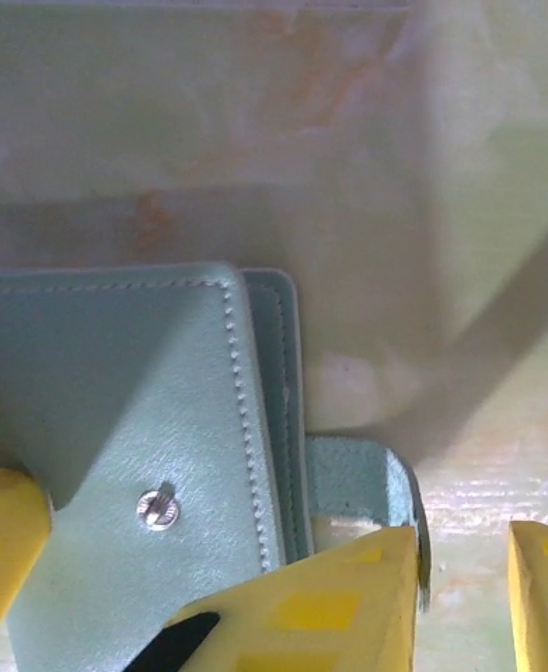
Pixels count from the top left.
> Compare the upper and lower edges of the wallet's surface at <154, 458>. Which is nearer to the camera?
The upper edge
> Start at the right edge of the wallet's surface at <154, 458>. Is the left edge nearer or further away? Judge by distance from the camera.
Further away
